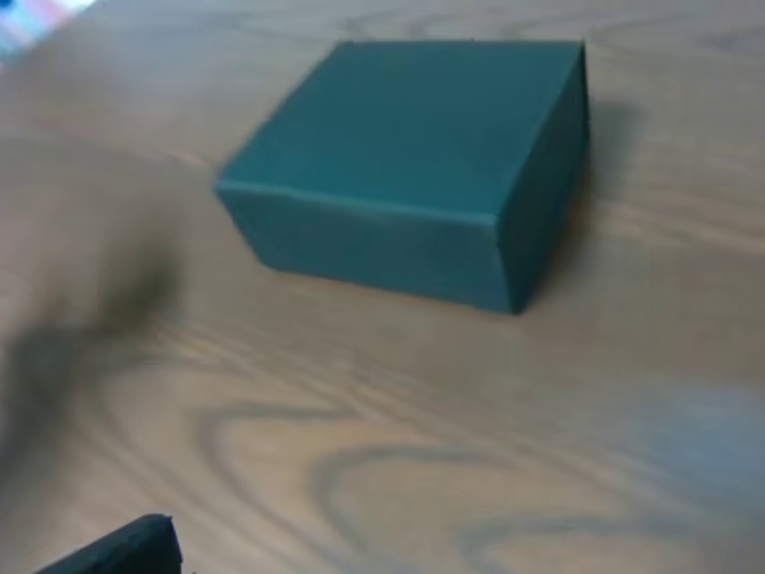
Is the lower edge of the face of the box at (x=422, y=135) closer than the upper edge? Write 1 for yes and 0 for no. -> 1
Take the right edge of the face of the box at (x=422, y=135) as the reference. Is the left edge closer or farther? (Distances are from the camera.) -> Farther.
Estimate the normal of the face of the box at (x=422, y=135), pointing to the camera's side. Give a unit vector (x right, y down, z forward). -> (-0.30, -0.64, -0.70)
